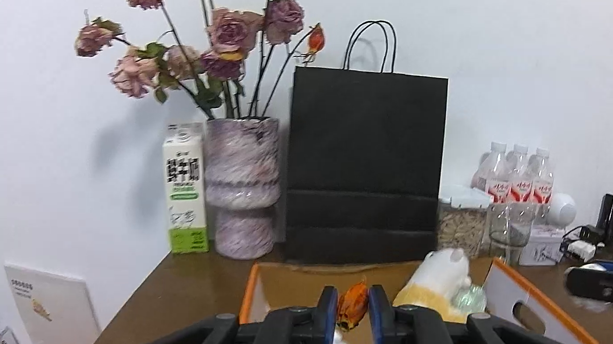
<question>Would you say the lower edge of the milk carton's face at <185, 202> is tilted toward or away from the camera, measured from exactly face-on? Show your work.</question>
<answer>Normal (right, down, forward): x=0.20, y=0.16, z=-0.97
Result: Away</answer>
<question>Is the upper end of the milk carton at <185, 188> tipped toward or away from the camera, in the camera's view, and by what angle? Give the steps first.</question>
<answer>Ends: upper <184, 123>; lower <190, 253>
Axis, lower to upper (right, down, forward): x=0.02, y=-0.99, z=-0.14
Result: Toward by 11 degrees</answer>
